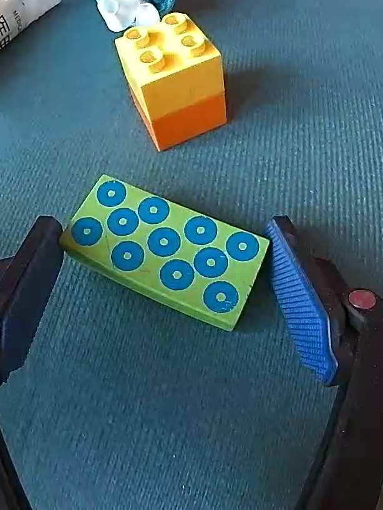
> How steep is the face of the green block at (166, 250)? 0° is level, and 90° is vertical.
7 degrees
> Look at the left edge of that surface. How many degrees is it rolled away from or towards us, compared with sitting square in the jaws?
away by 4 degrees
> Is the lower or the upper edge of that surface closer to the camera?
lower
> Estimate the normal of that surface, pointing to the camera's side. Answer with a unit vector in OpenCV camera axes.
x=0.00, y=-0.31, z=-0.95
